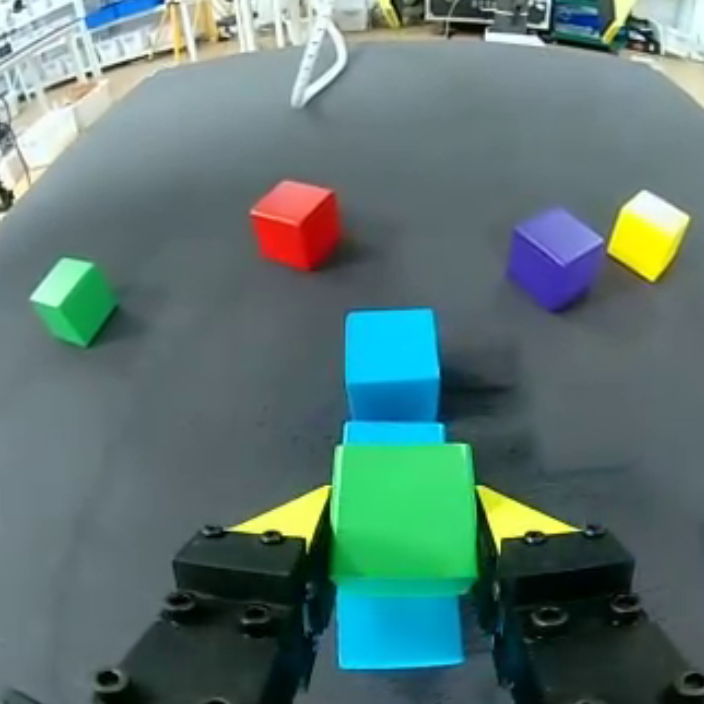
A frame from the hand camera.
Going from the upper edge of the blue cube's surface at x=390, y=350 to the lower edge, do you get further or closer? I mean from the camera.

closer

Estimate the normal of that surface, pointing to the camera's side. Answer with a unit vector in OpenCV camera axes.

x=-0.12, y=-0.59, z=-0.80

